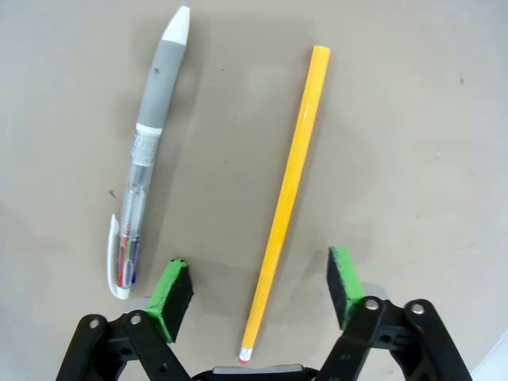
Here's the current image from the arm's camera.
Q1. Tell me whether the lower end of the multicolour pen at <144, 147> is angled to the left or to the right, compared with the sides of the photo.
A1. Left

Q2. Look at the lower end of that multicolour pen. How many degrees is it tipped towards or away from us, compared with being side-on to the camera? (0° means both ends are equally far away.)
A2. 22° away

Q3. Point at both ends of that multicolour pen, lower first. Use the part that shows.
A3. <120, 298> and <189, 1>

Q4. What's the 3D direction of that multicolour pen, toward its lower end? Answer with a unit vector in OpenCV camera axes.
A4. x=-0.33, y=0.89, z=0.31

